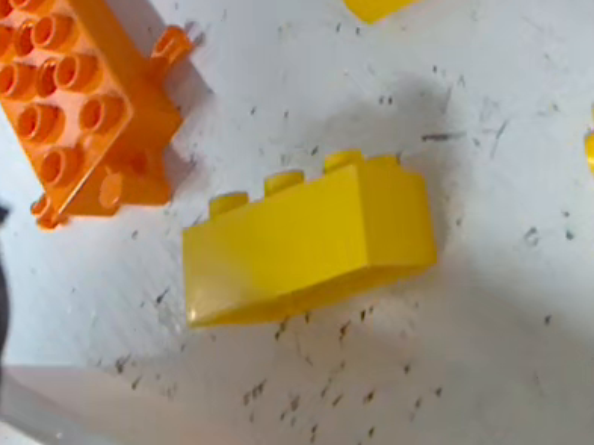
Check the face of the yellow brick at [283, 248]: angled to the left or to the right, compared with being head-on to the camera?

To the left

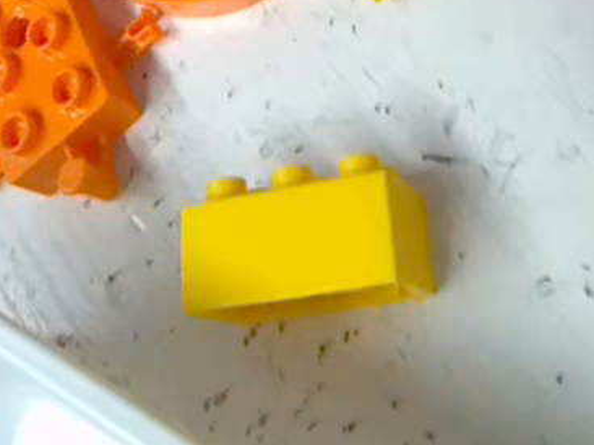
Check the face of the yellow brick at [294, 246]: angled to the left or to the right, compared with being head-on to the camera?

To the left

